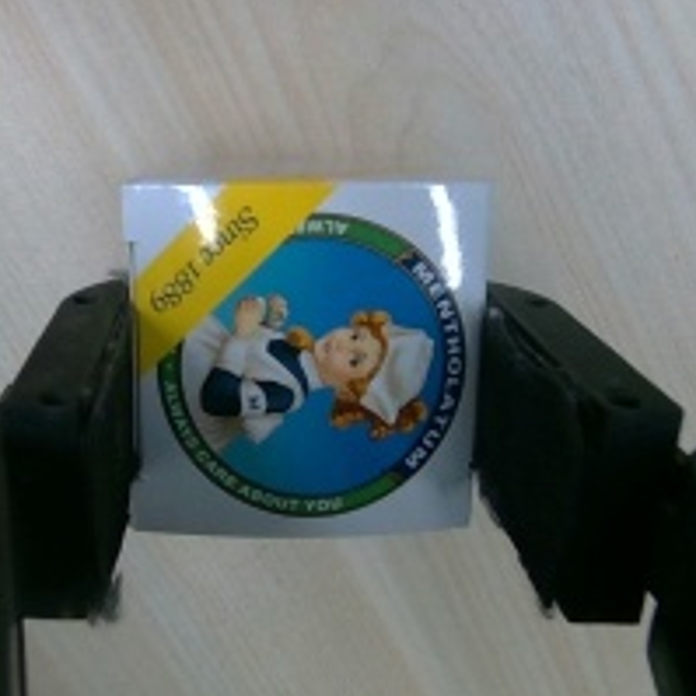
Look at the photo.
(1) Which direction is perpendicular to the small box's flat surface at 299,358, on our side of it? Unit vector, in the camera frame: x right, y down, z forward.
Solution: (0.12, 0.17, -0.98)
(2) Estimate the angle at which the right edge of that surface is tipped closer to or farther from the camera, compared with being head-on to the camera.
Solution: 3 degrees farther from the camera
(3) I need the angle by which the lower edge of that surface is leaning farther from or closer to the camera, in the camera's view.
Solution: 11 degrees farther from the camera
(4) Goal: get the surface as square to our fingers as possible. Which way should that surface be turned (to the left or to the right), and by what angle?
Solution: turn it 2 degrees to the right
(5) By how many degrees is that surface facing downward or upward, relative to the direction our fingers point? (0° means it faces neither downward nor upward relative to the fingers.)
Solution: 13 degrees upward
